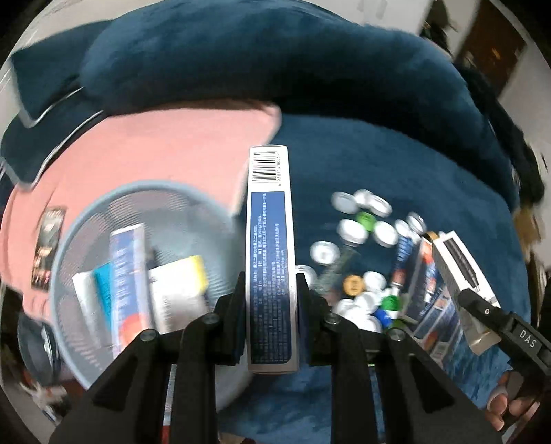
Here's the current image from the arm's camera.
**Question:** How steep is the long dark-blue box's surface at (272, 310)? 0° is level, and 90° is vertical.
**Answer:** 9°

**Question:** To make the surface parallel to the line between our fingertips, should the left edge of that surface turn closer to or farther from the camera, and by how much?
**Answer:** Turn it 1° closer to the camera

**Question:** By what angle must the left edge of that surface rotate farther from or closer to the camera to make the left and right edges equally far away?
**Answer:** Turn it 1° closer to the camera

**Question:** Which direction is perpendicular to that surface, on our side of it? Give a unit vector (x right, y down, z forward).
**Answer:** (0.00, -0.50, -0.86)

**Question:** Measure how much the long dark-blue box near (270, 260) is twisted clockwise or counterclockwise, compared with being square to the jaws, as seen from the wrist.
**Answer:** 1° CCW

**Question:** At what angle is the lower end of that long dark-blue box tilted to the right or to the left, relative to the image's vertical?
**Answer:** 1° right

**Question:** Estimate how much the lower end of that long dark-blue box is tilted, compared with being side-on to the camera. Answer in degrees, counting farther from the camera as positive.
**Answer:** -24

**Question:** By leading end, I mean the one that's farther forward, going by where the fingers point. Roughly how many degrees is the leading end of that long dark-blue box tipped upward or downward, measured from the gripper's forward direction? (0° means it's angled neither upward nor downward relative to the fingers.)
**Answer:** 48° up

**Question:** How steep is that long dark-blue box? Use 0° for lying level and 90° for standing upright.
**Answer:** 5°

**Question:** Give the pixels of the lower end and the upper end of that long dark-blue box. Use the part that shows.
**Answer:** (272, 374) and (270, 145)

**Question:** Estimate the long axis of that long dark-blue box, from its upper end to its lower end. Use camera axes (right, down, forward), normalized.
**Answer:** (0.02, 0.89, -0.46)

